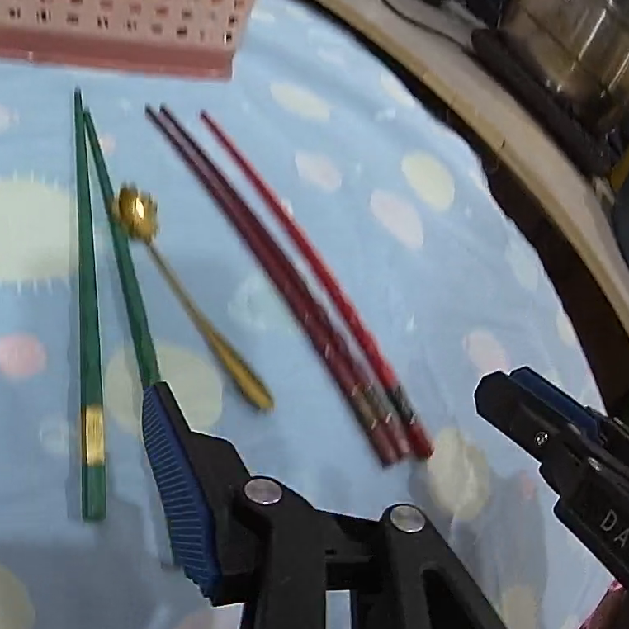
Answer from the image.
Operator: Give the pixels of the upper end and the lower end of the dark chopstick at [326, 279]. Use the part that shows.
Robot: [201, 113] and [428, 457]
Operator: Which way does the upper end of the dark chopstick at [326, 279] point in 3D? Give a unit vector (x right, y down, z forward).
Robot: [-0.53, -0.81, 0.24]
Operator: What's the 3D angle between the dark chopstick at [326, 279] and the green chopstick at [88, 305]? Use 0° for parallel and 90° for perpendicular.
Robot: 19°.
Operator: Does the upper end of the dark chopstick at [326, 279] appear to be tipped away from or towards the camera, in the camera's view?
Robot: Away.
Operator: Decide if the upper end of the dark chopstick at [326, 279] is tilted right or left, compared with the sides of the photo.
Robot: Left.
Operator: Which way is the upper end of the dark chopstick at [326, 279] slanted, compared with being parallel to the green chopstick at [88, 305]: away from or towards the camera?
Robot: Towards.
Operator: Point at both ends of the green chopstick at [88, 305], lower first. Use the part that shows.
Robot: [94, 521] and [76, 89]
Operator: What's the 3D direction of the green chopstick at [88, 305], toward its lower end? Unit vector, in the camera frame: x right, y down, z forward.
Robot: [0.28, 0.84, -0.46]
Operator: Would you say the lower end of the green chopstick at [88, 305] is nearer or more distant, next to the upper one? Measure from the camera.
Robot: Nearer.
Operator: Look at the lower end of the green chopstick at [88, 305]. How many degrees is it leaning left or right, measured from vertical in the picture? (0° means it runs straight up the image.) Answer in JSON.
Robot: {"direction": "right", "degrees": 2}
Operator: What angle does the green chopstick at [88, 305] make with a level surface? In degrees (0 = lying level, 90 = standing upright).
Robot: 1°.
